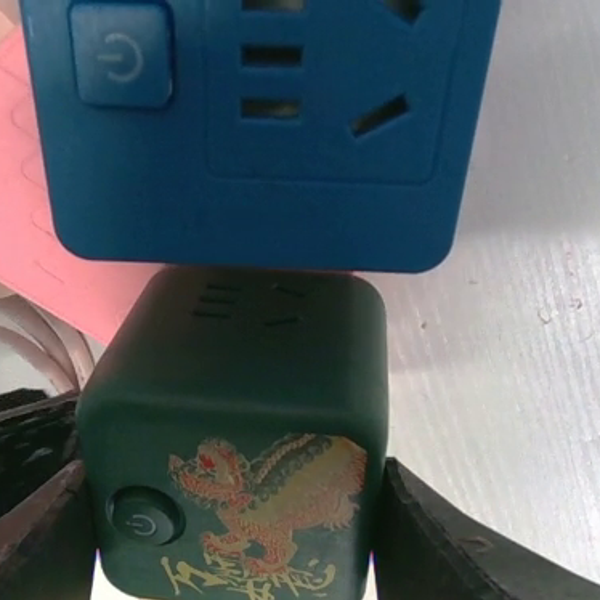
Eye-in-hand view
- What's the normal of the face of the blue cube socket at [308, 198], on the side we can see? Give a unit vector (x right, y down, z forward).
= x=-0.11, y=0.31, z=-0.94
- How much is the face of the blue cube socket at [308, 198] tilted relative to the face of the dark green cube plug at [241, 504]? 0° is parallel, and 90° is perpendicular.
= 6 degrees
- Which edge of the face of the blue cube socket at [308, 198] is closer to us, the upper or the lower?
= The upper edge
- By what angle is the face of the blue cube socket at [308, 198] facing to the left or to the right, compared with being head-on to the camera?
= To the left by 6 degrees
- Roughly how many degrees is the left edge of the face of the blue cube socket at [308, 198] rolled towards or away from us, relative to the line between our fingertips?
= Away from us by 11 degrees
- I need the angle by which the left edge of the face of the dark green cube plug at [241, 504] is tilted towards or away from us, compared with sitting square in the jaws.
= Away from us by 7 degrees
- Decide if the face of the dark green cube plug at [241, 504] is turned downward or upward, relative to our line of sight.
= Downward
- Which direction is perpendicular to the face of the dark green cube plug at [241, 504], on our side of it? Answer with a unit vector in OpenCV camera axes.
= x=-0.06, y=0.39, z=-0.92
